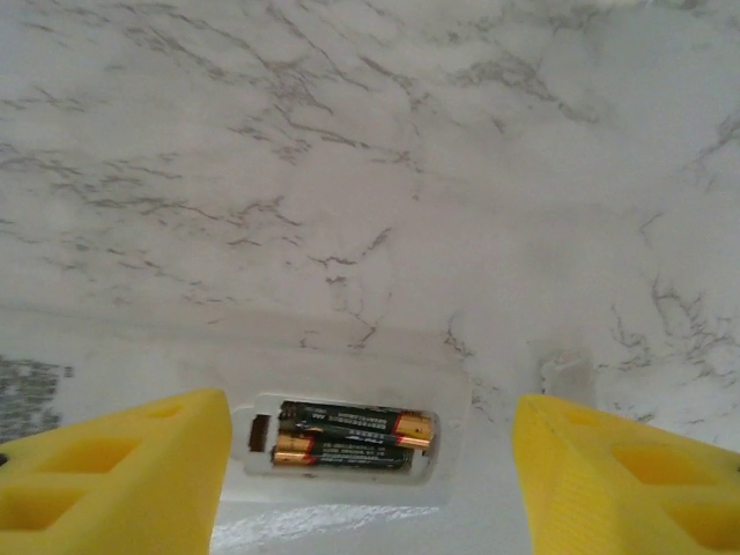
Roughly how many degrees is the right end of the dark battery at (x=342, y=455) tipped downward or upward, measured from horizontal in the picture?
5° down
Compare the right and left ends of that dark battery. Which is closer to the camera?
left
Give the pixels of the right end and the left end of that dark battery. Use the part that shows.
(x=412, y=461) and (x=272, y=448)
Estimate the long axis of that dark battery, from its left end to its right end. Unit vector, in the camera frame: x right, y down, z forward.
(0.94, 0.19, 0.28)
